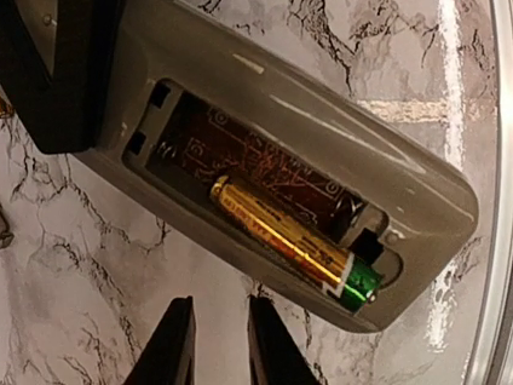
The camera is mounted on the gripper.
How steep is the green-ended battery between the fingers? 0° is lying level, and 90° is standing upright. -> 2 degrees
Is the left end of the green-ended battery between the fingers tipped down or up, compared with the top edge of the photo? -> up
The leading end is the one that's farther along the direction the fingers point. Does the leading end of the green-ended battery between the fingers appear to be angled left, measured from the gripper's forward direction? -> yes
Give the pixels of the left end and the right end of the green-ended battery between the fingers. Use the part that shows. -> (x=216, y=182) and (x=373, y=300)
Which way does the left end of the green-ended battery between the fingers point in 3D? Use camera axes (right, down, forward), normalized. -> (-0.79, -0.61, 0.09)
